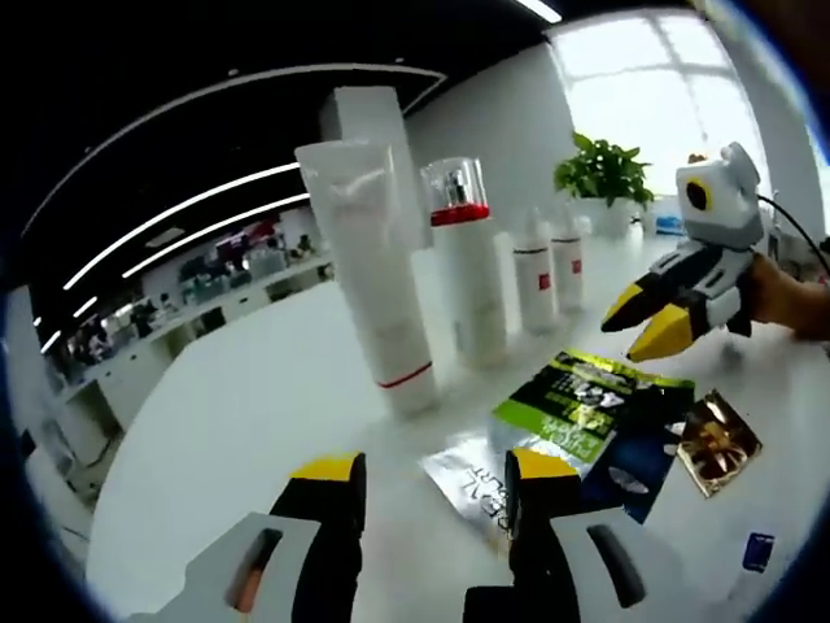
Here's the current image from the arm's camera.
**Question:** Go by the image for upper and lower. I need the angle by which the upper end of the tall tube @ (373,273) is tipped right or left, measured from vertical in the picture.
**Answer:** Left by 15°

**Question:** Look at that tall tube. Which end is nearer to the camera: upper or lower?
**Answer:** The upper end

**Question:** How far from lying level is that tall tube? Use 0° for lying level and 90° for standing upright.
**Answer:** 88°

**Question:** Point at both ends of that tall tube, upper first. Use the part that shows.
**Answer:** (340,134) and (414,412)

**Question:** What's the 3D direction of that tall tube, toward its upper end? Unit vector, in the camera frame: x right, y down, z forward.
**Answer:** [-0.24, -0.93, -0.28]

